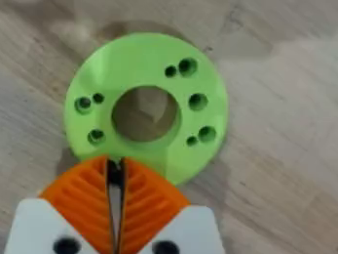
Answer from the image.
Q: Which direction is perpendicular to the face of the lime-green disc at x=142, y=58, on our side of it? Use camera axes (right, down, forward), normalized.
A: (0.17, 0.28, -0.94)
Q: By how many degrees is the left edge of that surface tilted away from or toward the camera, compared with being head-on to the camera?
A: 6 deg toward the camera
